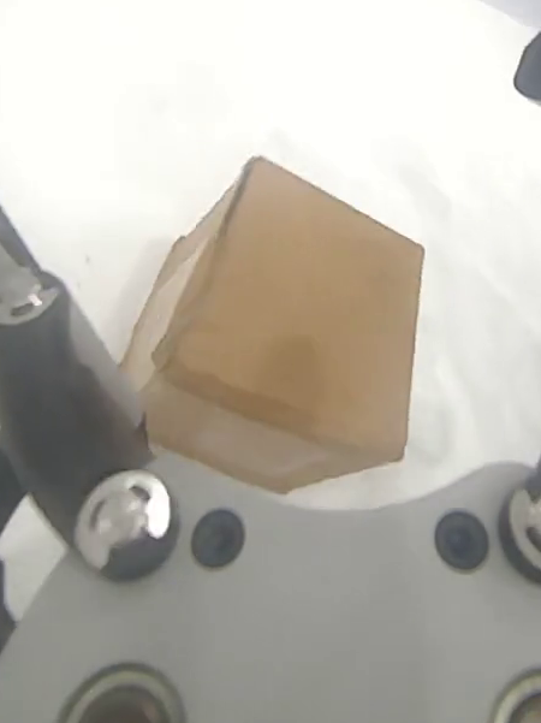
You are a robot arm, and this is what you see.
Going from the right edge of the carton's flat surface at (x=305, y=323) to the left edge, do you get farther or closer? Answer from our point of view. closer
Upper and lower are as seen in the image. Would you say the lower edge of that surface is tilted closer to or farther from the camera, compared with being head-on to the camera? closer to the camera
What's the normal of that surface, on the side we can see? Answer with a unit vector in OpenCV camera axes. [0.45, -0.29, -0.85]
